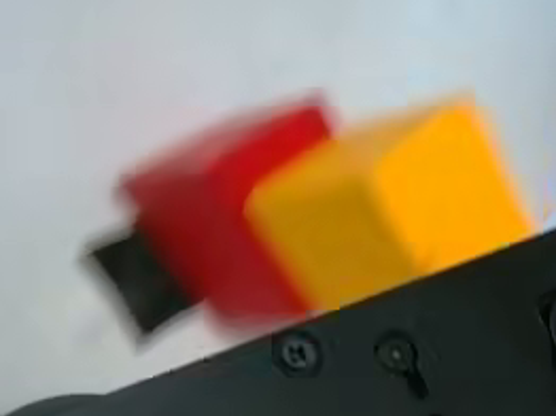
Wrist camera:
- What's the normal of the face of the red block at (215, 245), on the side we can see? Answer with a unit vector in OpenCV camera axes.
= [-0.57, 0.51, -0.65]
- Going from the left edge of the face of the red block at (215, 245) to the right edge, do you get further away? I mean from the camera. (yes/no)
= no
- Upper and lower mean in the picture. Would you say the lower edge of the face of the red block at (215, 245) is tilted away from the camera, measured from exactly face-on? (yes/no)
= yes
